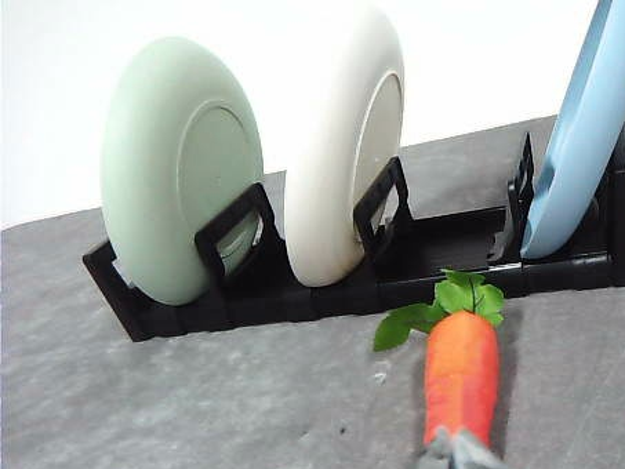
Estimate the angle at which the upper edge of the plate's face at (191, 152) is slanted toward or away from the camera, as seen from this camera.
Toward by 7°.
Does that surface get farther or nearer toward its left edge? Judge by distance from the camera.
Nearer.
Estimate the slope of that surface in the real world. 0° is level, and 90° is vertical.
73°.
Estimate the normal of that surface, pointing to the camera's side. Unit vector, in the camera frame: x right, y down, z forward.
[0.93, 0.12, -0.36]
